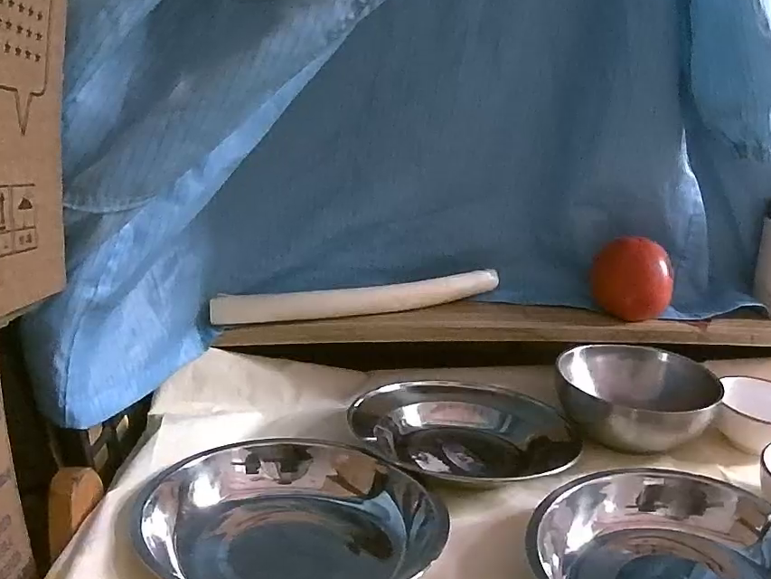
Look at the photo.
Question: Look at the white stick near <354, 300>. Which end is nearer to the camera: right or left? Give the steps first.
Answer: Ends: right <499, 288>; left <210, 318>
Axis, left to right (right, down, forward): (0.97, -0.08, 0.23)
Result: left

